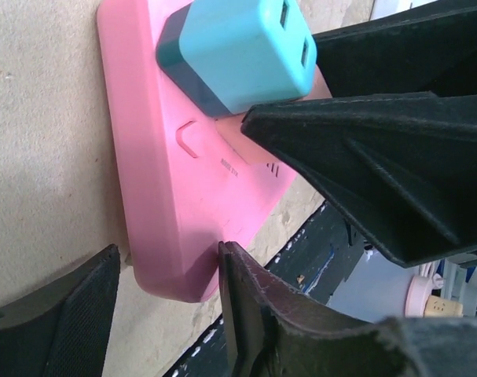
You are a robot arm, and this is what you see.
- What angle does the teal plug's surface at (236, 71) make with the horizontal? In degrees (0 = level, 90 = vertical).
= 73°
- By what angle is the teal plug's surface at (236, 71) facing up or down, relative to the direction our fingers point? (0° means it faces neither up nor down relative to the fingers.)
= 16° down
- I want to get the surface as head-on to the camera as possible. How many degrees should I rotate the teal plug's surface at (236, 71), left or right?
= turn it 10° right
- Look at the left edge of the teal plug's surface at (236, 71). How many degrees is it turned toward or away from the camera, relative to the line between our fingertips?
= 11° away
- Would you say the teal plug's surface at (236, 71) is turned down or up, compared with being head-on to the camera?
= down
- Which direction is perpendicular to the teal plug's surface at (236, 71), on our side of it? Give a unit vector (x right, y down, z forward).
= (-0.14, 0.88, -0.46)
